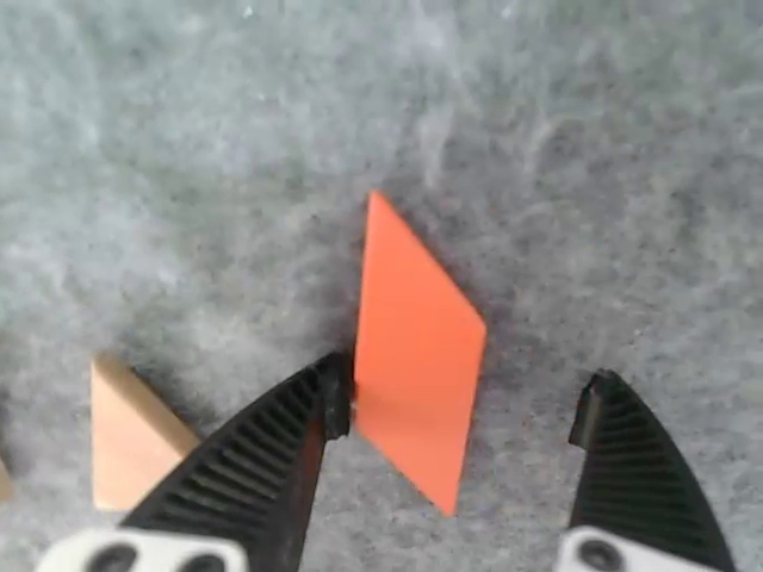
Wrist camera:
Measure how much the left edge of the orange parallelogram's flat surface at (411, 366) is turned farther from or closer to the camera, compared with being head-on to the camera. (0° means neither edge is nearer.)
3° closer

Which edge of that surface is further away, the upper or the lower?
lower

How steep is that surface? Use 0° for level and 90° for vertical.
1°

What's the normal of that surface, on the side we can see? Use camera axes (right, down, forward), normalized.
[0.00, 0.33, -0.94]

